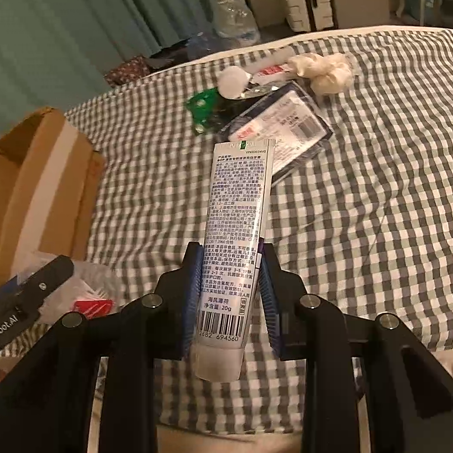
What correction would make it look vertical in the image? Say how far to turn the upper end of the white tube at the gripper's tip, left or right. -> Turn it left by 7°.
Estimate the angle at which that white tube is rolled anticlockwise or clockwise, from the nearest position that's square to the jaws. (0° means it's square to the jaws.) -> Clockwise by 8°.
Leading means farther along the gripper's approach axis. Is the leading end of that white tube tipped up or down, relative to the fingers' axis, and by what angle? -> Up by 54°.
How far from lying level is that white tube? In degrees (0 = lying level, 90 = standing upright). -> 7°.
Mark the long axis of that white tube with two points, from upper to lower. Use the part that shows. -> (243, 136) and (215, 381)
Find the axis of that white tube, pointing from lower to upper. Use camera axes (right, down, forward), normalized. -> [0.11, -0.97, 0.20]
